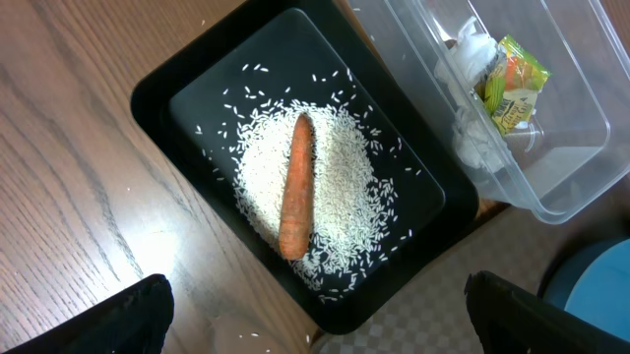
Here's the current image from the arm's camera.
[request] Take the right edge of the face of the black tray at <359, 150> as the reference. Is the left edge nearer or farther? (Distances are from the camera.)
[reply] Nearer.
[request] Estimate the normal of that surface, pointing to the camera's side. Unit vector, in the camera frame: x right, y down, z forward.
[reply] (0.15, 0.02, -0.99)
